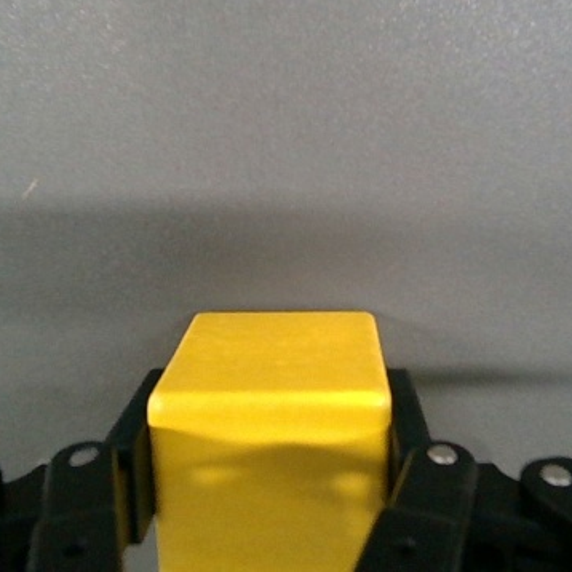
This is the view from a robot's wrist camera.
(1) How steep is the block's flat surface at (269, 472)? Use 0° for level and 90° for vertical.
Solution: 2°
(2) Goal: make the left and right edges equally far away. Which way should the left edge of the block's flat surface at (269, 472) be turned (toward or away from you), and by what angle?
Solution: Turn it 2° toward me
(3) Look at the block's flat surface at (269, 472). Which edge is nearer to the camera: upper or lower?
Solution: The upper edge
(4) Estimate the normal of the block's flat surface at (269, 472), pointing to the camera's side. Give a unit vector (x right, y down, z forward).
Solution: x=-0.01, y=0.30, z=-0.95
